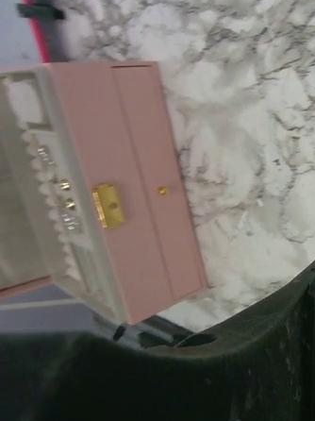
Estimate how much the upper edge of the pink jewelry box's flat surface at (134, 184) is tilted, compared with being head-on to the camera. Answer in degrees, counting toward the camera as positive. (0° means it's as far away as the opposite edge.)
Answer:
6
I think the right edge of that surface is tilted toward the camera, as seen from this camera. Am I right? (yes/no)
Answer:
no
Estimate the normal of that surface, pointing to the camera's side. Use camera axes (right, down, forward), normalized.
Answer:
(0.44, 0.14, -0.88)
